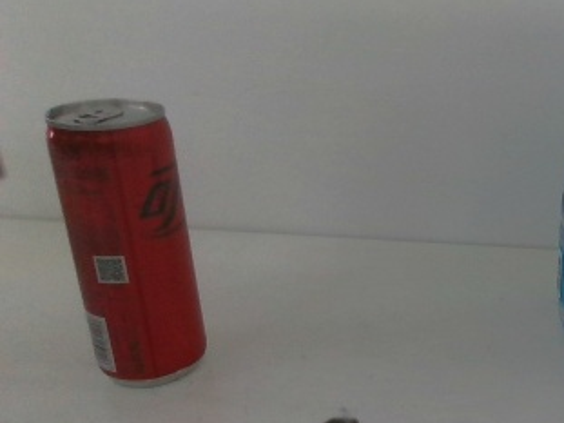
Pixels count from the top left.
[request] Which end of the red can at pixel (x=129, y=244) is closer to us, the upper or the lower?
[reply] The upper end.
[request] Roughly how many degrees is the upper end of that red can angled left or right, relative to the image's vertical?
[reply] 10 deg left.
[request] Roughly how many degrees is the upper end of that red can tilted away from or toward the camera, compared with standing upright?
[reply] 1 deg away from the camera.
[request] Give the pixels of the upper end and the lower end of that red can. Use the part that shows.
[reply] (x=104, y=99) and (x=154, y=384)
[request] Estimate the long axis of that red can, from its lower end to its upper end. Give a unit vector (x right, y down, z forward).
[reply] [-0.08, -0.94, -0.33]
